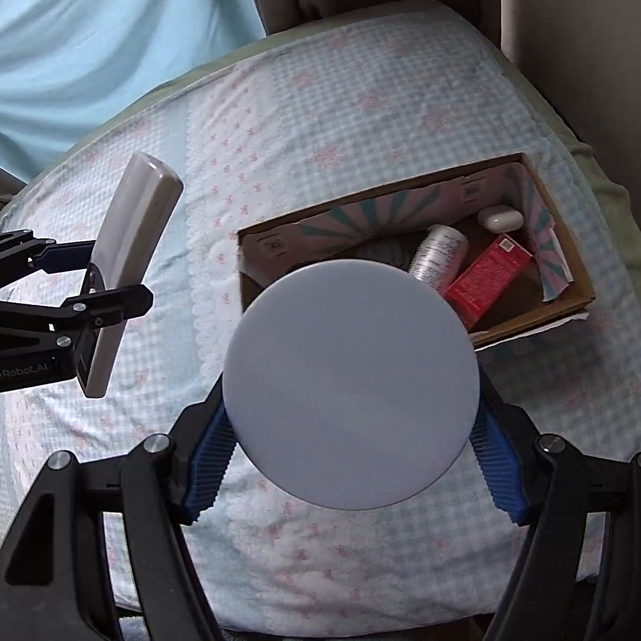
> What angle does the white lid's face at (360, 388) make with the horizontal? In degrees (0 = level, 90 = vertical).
17°
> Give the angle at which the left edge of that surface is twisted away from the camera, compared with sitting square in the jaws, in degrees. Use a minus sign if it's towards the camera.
6
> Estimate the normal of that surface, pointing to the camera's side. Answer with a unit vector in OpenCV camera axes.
(-0.18, 0.03, -0.98)
